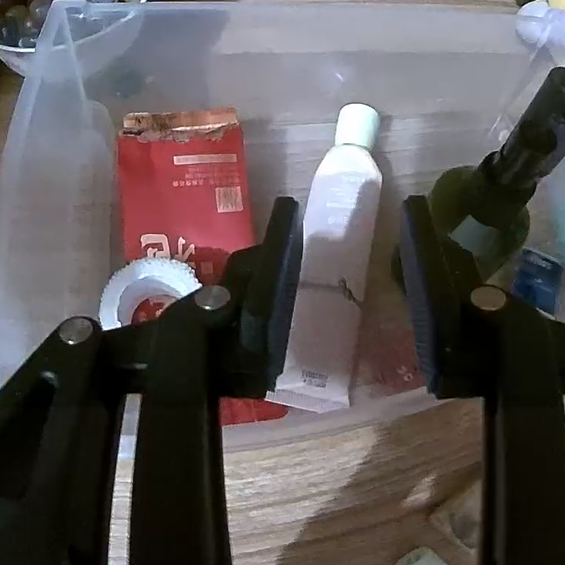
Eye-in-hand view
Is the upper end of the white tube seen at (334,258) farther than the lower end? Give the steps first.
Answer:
Ends: upper (357,103); lower (311,411)
Axis, lower to upper (right, down, forward): (0.19, -0.93, 0.30)
Result: yes
